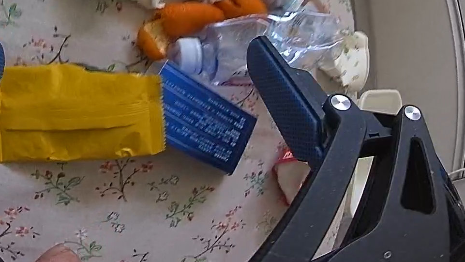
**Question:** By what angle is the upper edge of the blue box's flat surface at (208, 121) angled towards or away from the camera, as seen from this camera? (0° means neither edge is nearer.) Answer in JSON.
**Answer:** {"direction": "towards", "degrees": 2}

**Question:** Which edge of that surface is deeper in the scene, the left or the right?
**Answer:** Right

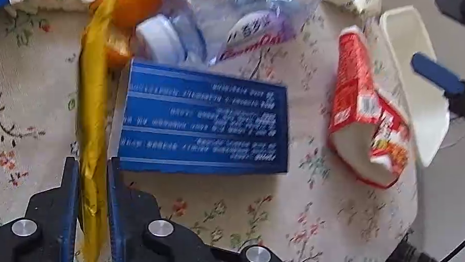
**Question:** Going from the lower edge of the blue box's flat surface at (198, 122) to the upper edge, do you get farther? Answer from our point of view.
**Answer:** Yes

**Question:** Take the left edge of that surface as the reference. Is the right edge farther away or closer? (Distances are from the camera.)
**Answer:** Farther away

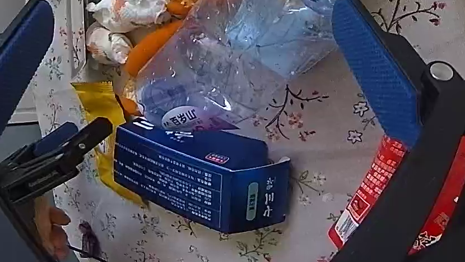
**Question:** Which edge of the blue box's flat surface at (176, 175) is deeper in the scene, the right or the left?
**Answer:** Left

